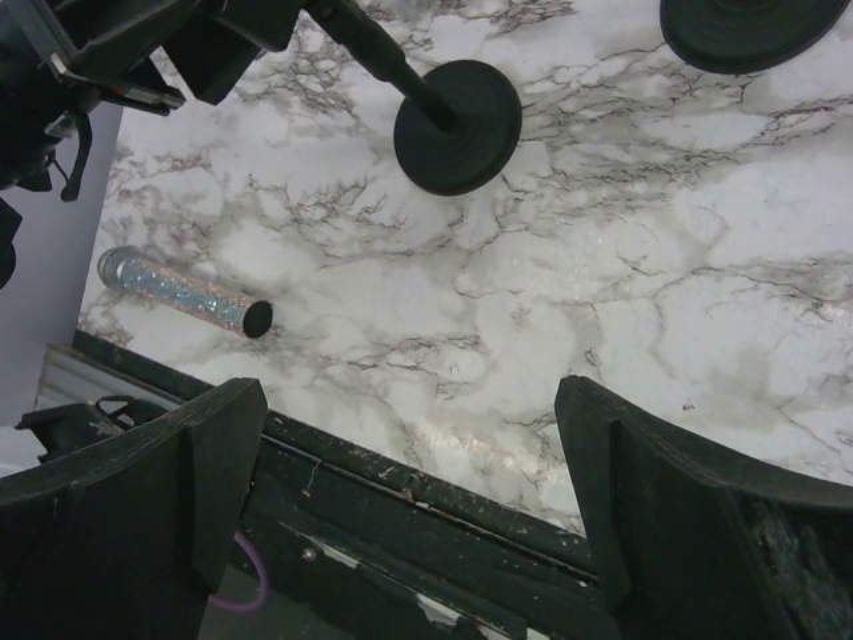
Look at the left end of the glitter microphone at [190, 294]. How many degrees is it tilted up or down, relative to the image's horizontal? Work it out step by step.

Ends: left [99, 260]; right [270, 325]
Result: up by 21 degrees

